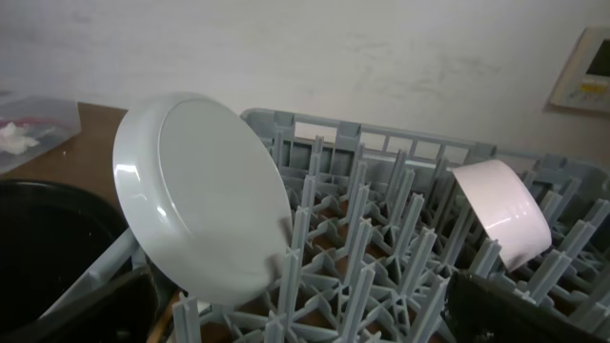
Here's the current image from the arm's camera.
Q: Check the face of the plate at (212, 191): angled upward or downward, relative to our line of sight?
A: up
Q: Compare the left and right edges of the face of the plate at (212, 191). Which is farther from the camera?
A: right
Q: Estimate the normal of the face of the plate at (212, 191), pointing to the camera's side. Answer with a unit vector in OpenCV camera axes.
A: (0.84, -0.38, -0.38)
